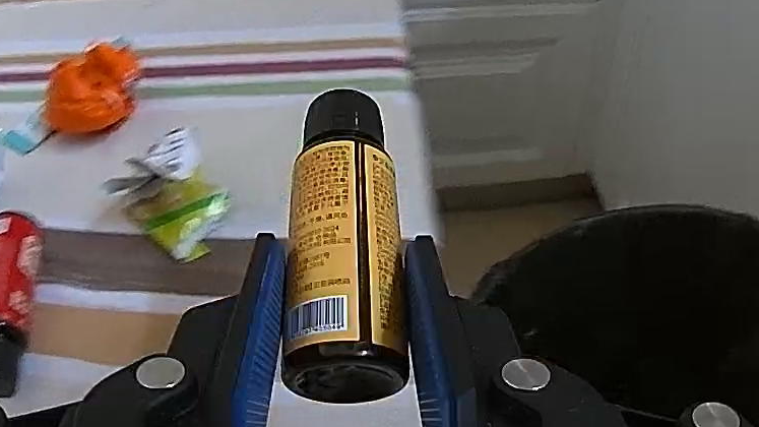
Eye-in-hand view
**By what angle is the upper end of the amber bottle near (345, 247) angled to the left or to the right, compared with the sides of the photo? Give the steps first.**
Ends: upper (343, 89); lower (348, 404)
Result: 1 degree left

